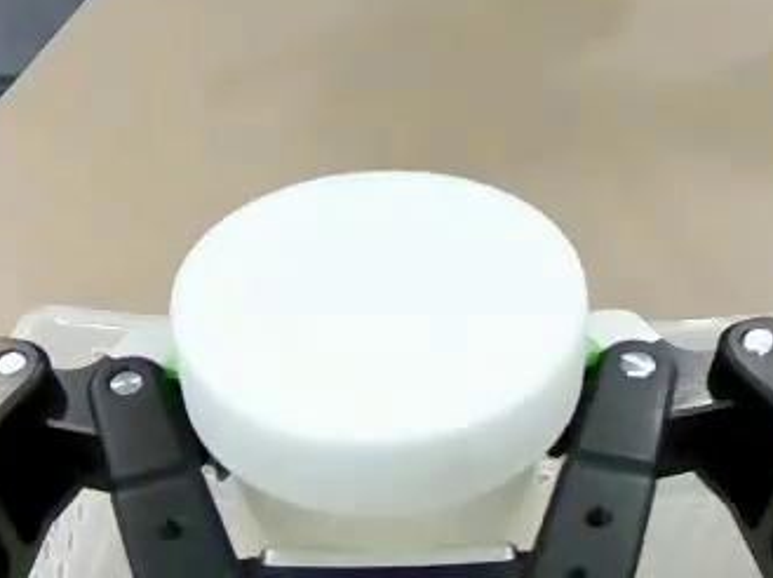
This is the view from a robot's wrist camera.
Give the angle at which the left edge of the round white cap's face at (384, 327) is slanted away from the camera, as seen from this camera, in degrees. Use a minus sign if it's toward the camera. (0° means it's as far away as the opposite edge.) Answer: 2
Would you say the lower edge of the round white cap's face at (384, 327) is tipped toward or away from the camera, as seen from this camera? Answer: toward
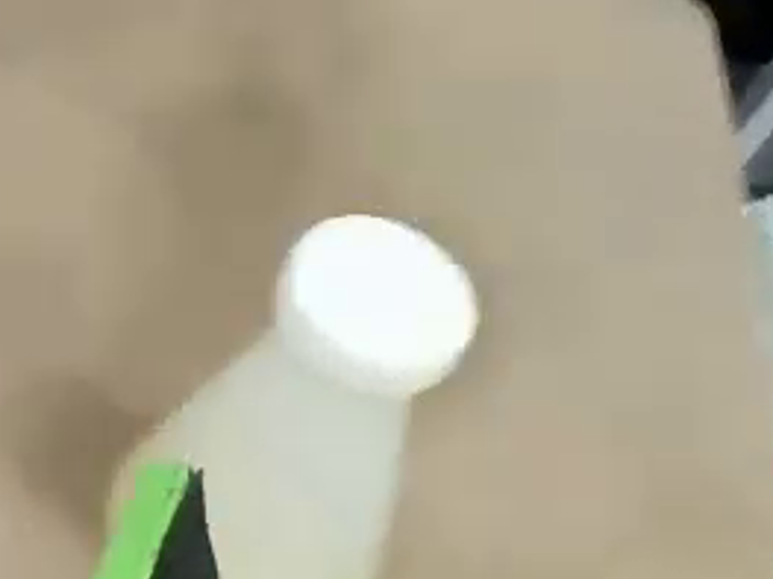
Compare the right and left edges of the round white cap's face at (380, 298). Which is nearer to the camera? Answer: left
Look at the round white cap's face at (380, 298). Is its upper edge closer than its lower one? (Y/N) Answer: N
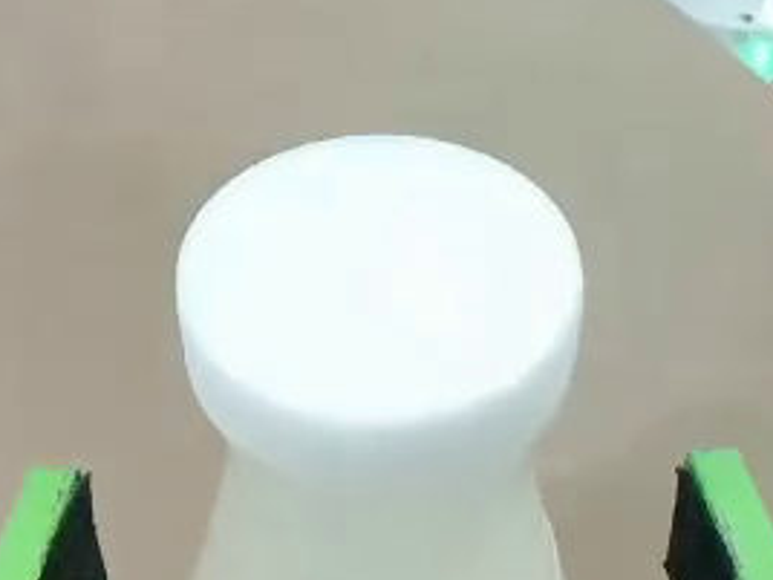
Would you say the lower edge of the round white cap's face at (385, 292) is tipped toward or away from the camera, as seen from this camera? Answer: toward
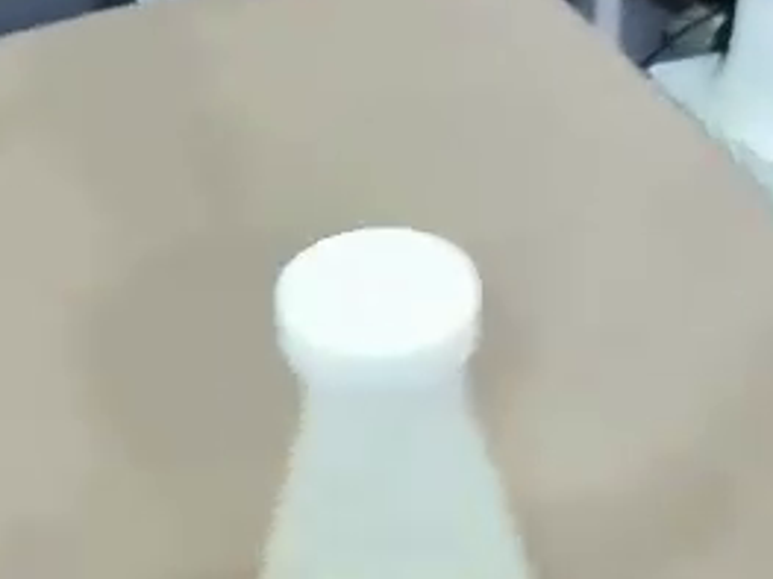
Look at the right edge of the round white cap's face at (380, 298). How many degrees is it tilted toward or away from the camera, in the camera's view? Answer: 5° toward
